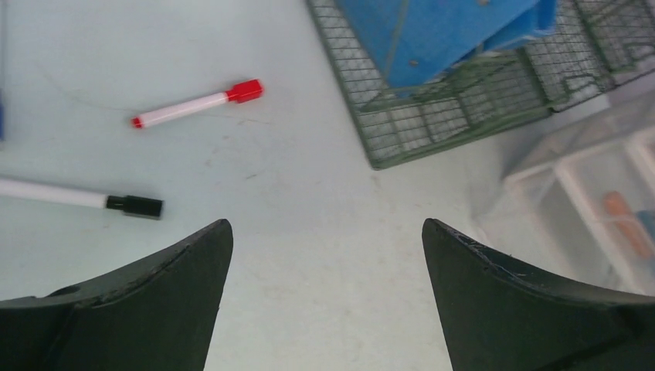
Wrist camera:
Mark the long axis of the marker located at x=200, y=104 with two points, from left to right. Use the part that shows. x=132, y=124 and x=262, y=86
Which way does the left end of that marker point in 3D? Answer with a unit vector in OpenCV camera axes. [-0.79, 0.39, -0.47]
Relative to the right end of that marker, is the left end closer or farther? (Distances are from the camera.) closer
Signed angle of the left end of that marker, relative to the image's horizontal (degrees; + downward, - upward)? 16
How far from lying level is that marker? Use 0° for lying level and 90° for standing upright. 4 degrees
